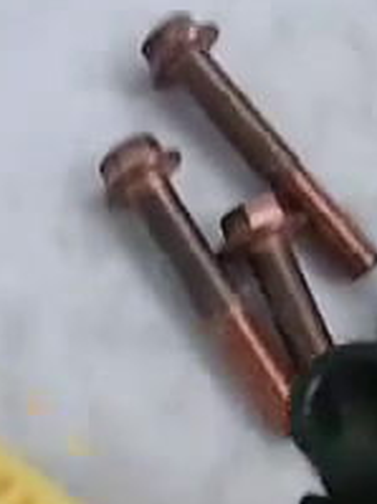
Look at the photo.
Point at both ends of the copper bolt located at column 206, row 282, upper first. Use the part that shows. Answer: column 121, row 143 and column 295, row 428
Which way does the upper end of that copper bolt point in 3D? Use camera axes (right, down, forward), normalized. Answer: x=-0.47, y=-0.81, z=0.36
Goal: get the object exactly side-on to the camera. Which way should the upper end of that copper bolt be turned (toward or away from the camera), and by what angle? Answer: turn it 20 degrees toward the camera
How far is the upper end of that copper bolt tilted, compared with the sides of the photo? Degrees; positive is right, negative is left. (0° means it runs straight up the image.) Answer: -31
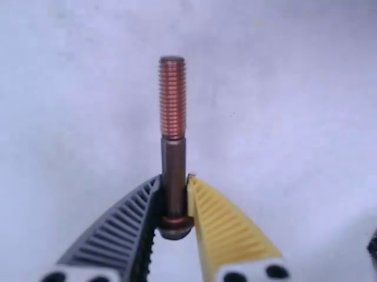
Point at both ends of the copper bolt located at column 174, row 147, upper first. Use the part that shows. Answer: column 171, row 56 and column 176, row 239
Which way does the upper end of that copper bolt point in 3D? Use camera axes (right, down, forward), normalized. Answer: x=-0.01, y=-0.97, z=-0.24
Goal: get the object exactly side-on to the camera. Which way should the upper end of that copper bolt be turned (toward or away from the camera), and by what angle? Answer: turn it 17 degrees away from the camera
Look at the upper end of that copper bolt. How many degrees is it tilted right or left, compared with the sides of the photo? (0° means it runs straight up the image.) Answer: 2 degrees left
